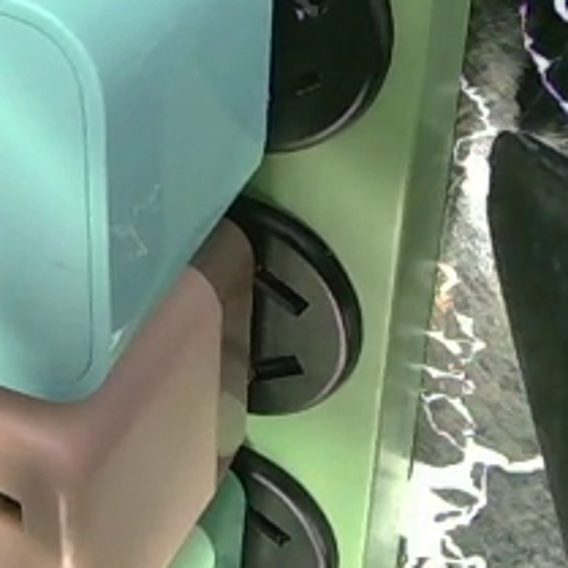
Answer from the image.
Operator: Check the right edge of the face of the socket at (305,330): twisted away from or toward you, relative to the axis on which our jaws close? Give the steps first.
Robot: Normal (right, down, forward): x=-0.22, y=0.56, z=-0.80
Line between the fingertips: x=1.00, y=-0.01, z=0.05
Result: toward
